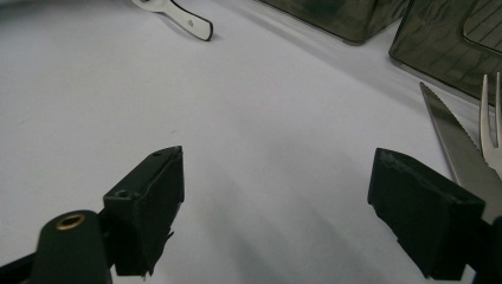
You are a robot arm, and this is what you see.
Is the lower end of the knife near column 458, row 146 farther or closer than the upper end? Closer.
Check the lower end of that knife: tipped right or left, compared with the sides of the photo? Right.
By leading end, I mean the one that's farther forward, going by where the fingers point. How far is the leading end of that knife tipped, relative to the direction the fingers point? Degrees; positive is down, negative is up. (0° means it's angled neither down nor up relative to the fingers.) -34
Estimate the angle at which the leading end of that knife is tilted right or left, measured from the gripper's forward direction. Right by 4 degrees.
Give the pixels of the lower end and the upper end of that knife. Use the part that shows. column 501, row 221 and column 423, row 82
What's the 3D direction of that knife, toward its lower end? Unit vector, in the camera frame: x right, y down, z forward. x=-0.06, y=0.79, z=-0.61
